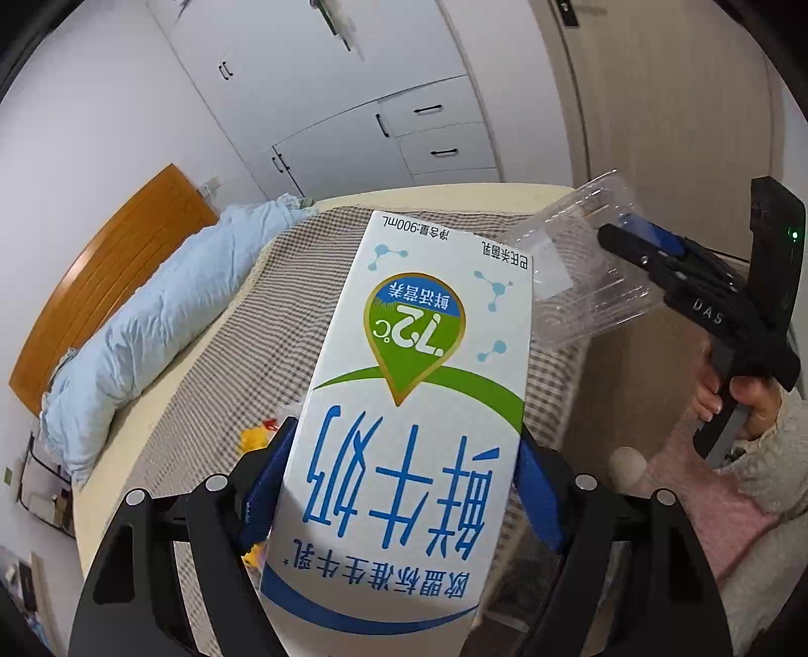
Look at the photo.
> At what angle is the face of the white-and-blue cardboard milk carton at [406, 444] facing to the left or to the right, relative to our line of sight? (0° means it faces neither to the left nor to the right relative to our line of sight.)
7 degrees right
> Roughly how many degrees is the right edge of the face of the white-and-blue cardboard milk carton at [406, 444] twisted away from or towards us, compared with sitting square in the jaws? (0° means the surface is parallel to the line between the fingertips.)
4 degrees away
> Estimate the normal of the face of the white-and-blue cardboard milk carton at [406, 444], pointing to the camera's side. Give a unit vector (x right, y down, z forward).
(0.10, -0.42, -0.90)
